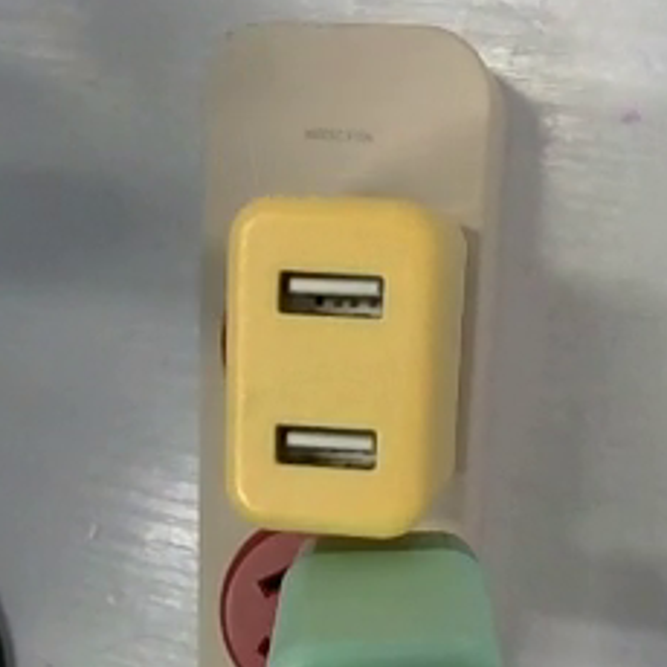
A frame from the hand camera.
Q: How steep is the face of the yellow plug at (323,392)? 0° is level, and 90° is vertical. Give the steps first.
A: Normal (right, down, forward): [-0.25, 0.03, -0.97]
Up: [-0.30, 0.05, -0.95]
Result: 4°
